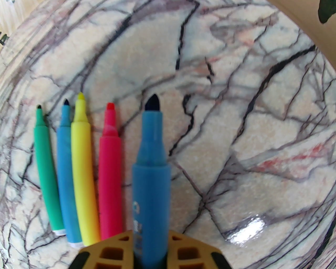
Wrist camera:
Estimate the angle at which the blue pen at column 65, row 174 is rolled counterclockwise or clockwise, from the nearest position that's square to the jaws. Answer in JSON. {"direction": "CCW", "degrees": 7}
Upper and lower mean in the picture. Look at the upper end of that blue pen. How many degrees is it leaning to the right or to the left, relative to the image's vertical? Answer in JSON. {"direction": "left", "degrees": 4}
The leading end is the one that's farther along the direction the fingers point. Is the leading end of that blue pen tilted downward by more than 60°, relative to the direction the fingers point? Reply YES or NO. NO
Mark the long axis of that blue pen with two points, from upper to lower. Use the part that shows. column 65, row 99 and column 76, row 247
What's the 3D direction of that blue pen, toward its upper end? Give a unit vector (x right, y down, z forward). [-0.12, -0.97, 0.21]
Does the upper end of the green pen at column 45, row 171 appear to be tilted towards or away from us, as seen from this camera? Away.
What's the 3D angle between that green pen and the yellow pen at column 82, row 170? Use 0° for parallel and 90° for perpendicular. 11°.
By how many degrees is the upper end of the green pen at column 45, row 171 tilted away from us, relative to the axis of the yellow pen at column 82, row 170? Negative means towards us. 9
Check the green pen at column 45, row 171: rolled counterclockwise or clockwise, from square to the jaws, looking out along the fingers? CCW.
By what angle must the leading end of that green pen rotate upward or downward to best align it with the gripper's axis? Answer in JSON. {"turn": "down", "degrees": 47}
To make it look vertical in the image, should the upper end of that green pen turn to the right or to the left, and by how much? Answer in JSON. {"turn": "right", "degrees": 9}
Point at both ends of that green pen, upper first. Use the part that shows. column 40, row 105 and column 61, row 235
